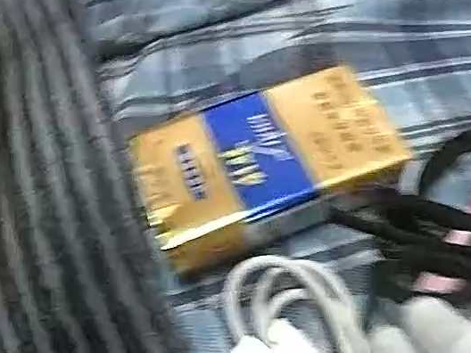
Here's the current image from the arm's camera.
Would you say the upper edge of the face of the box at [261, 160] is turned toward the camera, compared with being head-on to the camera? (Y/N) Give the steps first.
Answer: Normal (right, down, forward): (-0.13, -0.62, -0.77)
Result: N
